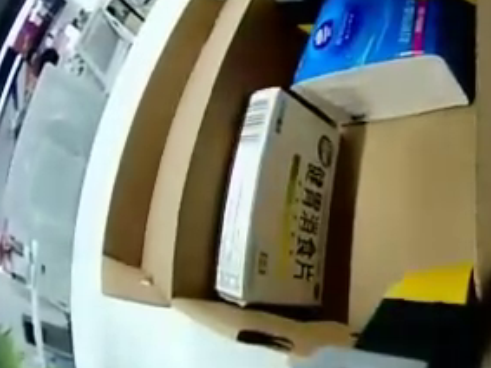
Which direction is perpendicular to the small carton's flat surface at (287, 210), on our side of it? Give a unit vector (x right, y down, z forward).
[0.60, -0.01, -0.80]
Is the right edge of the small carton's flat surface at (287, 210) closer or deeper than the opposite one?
Deeper.
